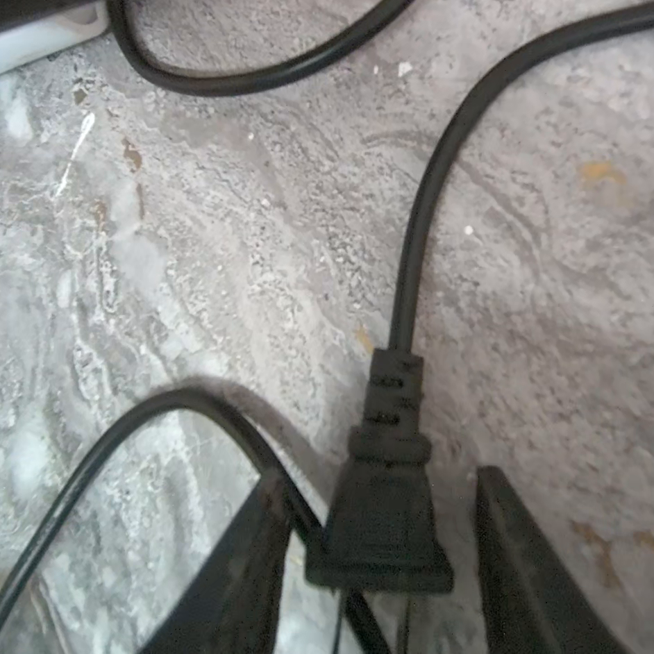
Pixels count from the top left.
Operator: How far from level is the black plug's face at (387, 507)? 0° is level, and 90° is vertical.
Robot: 30 deg
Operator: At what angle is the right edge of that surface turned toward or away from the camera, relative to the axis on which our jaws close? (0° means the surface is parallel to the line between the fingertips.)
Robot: 3 deg away
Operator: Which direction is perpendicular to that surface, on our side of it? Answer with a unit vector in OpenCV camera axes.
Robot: (-0.07, -0.31, -0.95)
